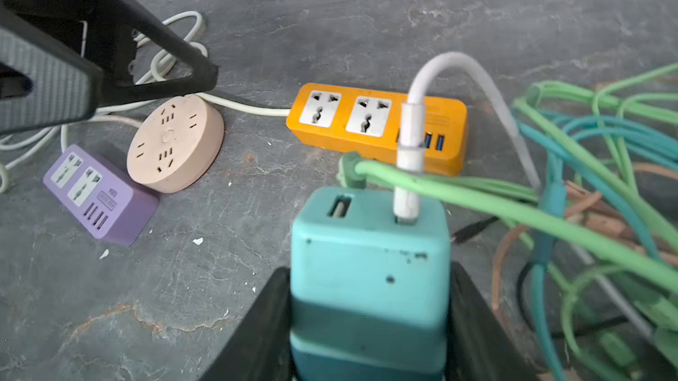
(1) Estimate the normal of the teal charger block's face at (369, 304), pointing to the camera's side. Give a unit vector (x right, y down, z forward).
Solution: (-0.21, 0.29, -0.93)
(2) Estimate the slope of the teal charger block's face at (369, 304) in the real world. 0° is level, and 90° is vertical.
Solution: 36°.
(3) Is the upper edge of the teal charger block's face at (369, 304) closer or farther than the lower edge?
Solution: Closer.
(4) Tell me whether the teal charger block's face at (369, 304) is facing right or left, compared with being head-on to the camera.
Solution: Left.
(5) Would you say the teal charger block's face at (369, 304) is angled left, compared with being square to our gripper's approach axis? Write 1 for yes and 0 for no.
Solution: 1
